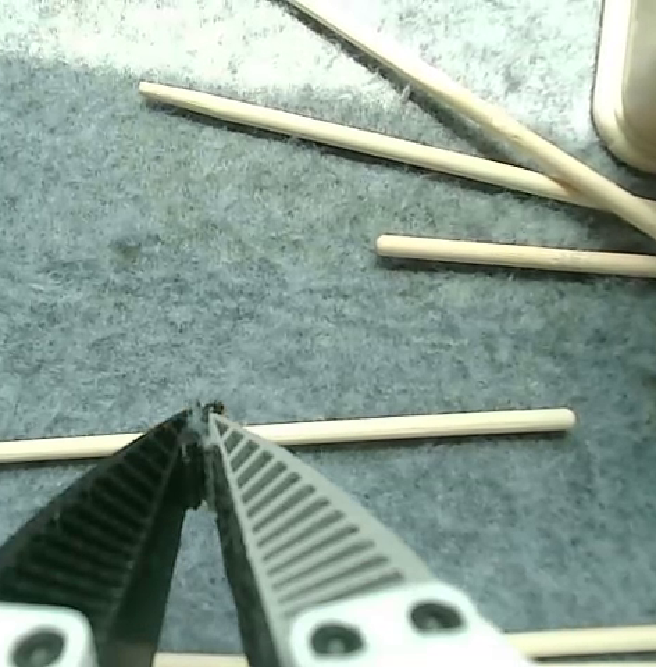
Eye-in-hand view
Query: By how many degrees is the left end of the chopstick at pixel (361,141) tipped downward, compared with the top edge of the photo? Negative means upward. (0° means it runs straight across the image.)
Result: -14
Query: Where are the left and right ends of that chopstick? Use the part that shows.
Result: (139,87) and (606,201)
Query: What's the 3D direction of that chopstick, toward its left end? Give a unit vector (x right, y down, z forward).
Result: x=-0.96, y=-0.28, z=-0.02
